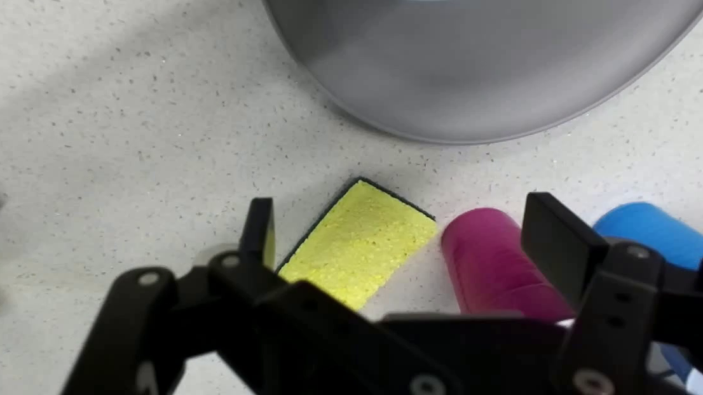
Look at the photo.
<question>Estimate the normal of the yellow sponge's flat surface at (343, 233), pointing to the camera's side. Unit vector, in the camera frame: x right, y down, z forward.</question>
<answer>[0.12, 0.59, -0.80]</answer>
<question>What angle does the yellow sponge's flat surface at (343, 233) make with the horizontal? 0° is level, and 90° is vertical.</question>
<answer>2°.</answer>
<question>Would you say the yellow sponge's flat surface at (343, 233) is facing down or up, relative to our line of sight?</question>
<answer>Down.</answer>
